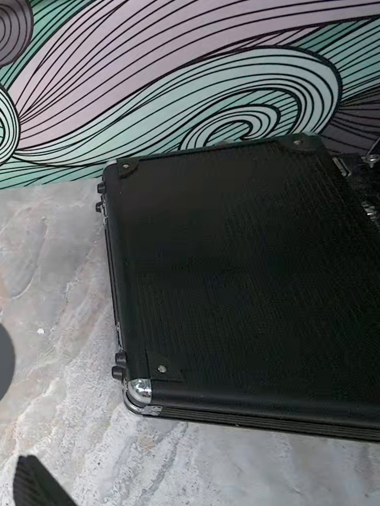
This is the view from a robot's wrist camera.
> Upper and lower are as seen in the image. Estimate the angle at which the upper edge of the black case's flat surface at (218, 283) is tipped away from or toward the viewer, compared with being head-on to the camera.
36° away
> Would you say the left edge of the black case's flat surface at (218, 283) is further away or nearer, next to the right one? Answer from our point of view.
Nearer
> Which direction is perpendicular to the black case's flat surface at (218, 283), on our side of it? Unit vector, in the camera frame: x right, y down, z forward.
[0.21, -0.62, -0.76]
